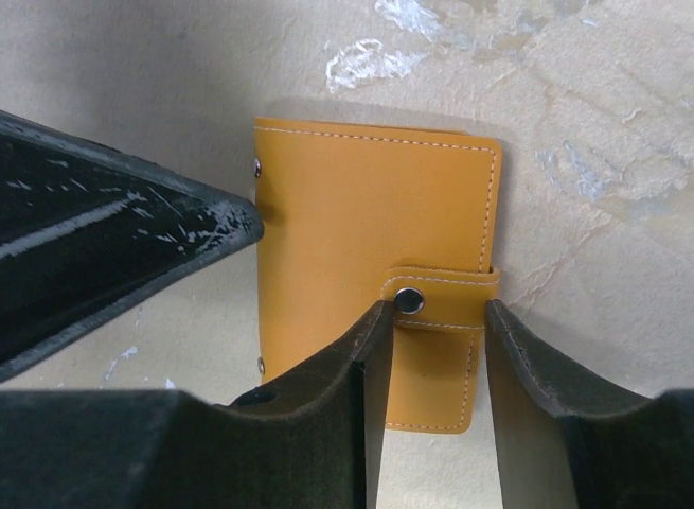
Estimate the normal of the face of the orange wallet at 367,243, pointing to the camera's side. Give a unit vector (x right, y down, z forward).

(-0.30, 0.25, -0.92)

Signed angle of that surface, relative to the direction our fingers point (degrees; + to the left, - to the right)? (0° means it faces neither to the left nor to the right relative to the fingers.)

8

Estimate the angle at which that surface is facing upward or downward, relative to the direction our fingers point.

Up by 36°.

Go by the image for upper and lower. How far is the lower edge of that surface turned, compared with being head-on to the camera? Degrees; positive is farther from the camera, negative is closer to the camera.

13

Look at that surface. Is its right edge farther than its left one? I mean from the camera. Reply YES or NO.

NO

